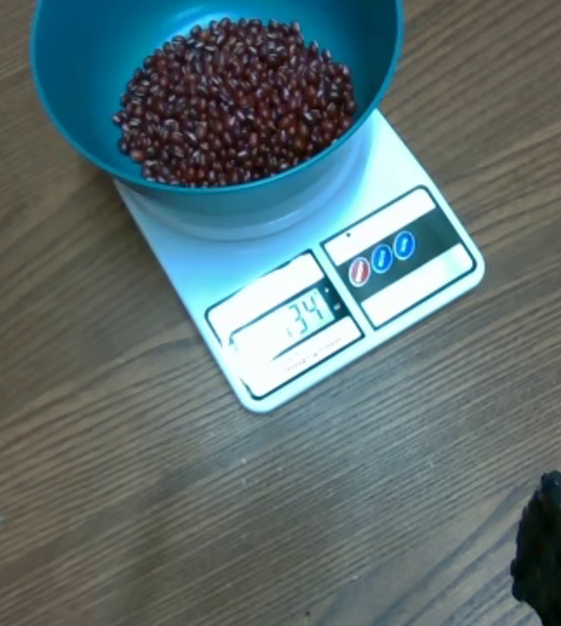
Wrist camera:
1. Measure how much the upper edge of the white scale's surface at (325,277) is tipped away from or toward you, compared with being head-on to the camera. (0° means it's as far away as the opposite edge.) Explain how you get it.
Normal (right, down, forward): (0.02, -0.16, -0.99)
Result: 13° away from me.
